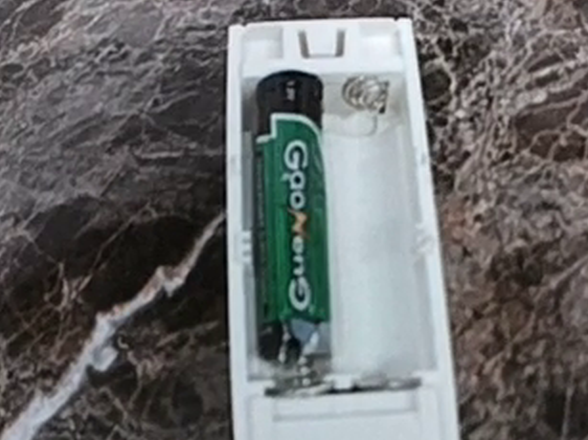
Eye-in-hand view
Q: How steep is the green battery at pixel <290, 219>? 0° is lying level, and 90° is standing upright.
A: 1°.
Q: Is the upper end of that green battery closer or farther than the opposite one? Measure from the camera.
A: Farther.
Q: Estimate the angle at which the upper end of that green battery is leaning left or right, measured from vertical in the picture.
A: 1° left.
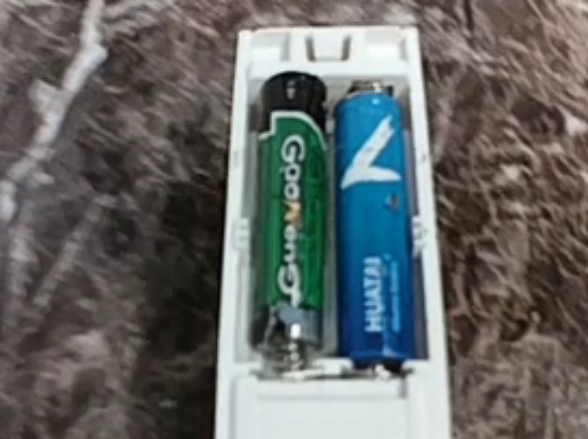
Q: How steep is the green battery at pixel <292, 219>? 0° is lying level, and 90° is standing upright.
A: 3°.
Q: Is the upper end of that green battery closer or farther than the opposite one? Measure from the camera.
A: Farther.
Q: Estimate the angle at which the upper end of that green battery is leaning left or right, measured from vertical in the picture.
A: 2° right.
